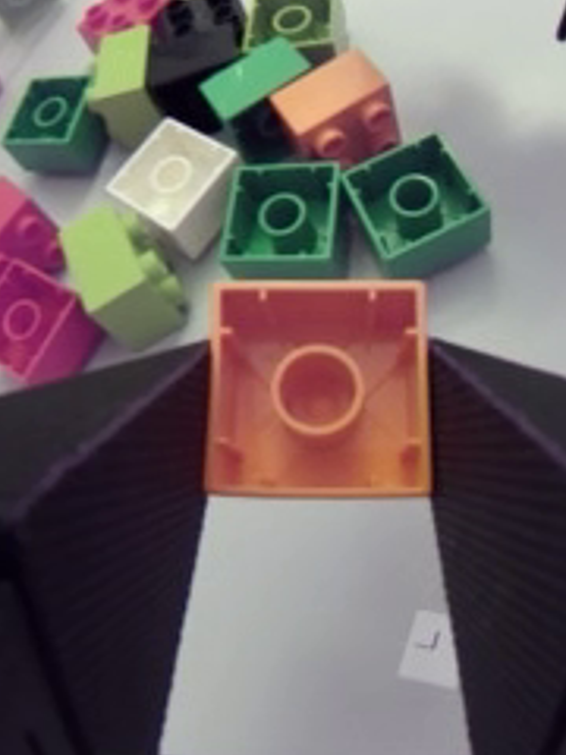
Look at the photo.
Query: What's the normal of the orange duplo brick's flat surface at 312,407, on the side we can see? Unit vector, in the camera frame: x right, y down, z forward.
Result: (-0.06, -0.05, -1.00)
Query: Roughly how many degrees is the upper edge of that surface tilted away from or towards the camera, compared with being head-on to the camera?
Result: 1 degree away.
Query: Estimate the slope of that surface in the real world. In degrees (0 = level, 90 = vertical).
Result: 19 degrees.
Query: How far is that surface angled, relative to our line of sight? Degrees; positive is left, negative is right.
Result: 1
